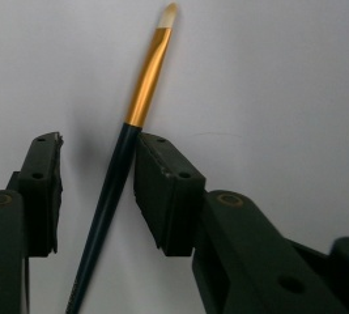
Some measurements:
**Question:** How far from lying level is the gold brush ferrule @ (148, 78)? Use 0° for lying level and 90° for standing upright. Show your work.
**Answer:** Ends: lower (133, 125); upper (164, 26)
Axis, upper to lower (right, down, forward): (-0.32, 0.94, 0.14)
Up: (0.13, 0.20, -0.97)
Result: 1 degree.

